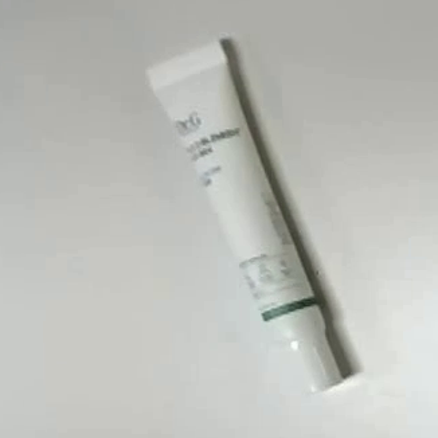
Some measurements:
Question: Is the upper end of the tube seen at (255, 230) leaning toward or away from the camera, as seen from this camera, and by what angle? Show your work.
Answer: Ends: upper (178, 52); lower (325, 388)
Axis, lower to upper (right, down, forward): (-0.35, -0.93, 0.16)
Result: Away by 8 deg

